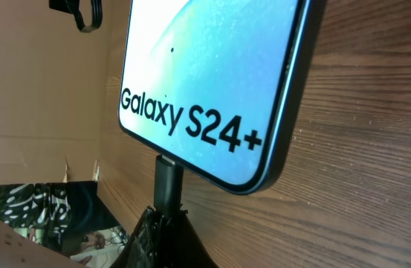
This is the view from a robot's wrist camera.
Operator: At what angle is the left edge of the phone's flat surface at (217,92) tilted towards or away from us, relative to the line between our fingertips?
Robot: away by 46 degrees
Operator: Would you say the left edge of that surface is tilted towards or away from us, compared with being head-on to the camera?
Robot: away
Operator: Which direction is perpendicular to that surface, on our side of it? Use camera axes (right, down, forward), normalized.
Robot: [-0.62, -0.02, -0.78]
